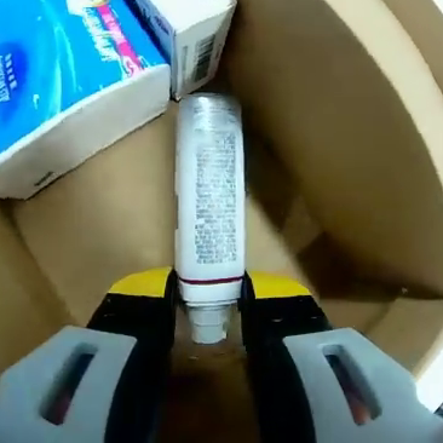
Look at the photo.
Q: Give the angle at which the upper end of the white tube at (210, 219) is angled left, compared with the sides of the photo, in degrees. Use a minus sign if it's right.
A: 1
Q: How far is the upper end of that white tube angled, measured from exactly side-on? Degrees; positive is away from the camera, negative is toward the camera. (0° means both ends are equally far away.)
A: -8
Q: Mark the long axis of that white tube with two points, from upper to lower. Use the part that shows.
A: (207, 93) and (211, 343)
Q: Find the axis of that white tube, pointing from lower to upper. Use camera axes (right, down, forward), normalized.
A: x=-0.02, y=-0.99, z=-0.11
